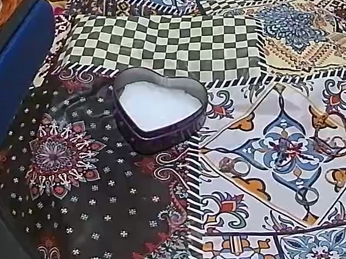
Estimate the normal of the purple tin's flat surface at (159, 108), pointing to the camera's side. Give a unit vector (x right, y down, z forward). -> [0.05, -0.67, -0.74]
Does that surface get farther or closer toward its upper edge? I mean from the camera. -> Farther
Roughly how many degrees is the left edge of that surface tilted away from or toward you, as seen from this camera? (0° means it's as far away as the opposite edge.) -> 3° toward
